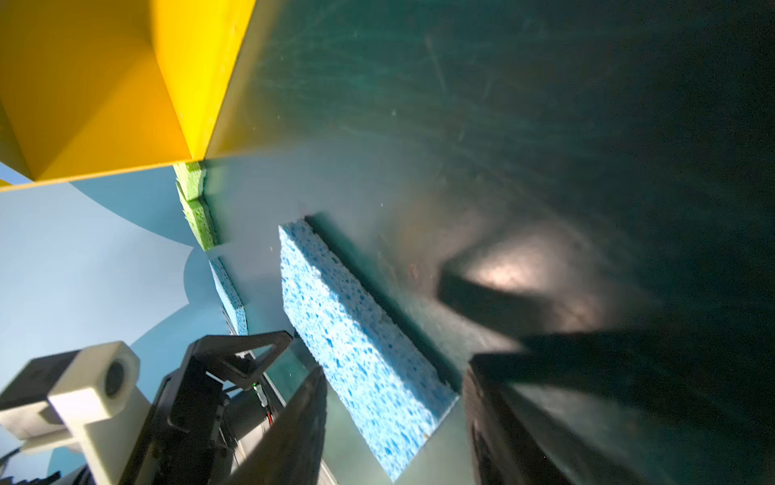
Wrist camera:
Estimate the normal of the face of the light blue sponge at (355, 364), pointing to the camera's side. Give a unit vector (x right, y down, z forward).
x=-0.72, y=0.32, z=-0.62
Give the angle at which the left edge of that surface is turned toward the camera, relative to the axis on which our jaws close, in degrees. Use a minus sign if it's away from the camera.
-46
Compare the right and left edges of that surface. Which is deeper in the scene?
The left edge
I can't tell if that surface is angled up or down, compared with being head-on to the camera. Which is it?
Down
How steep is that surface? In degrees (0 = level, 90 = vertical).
1°
